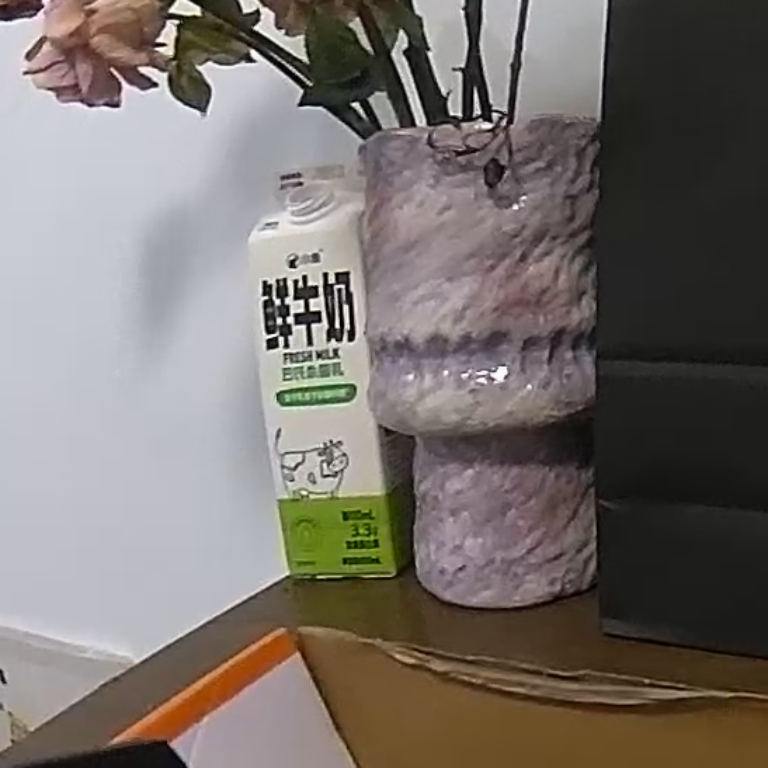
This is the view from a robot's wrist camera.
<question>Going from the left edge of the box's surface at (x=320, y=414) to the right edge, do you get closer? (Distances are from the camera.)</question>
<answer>Yes.</answer>
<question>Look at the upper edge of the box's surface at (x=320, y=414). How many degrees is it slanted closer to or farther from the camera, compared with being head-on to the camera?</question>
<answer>13 degrees closer.</answer>
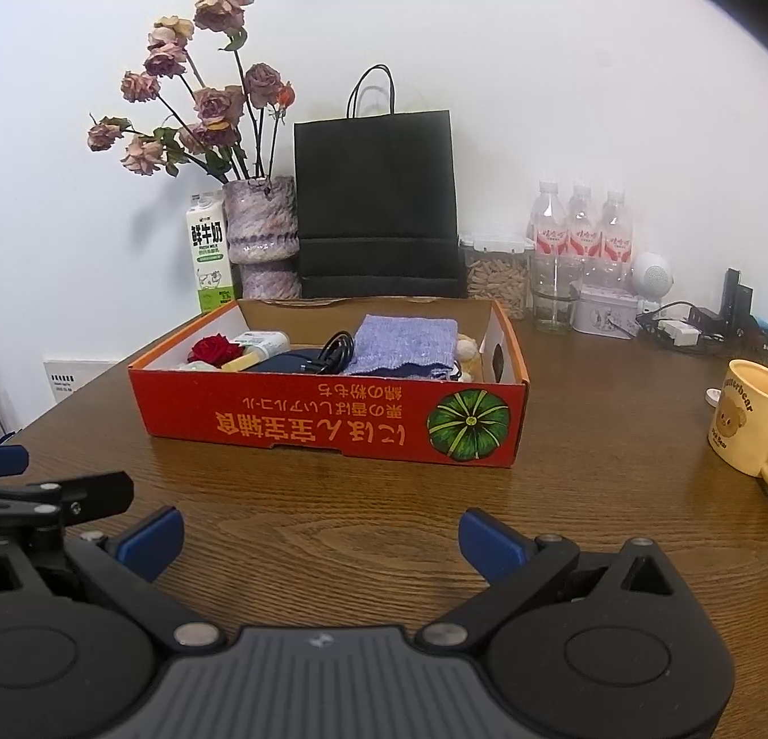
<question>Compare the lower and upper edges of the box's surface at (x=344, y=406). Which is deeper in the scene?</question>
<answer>Lower.</answer>
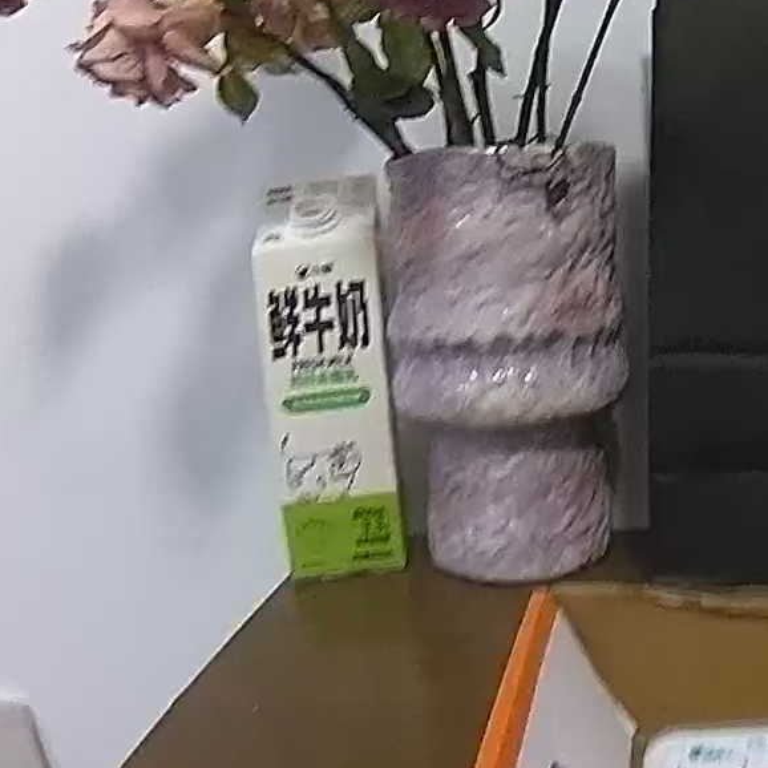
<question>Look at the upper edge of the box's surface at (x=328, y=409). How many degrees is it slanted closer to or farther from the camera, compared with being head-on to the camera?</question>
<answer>11 degrees closer.</answer>
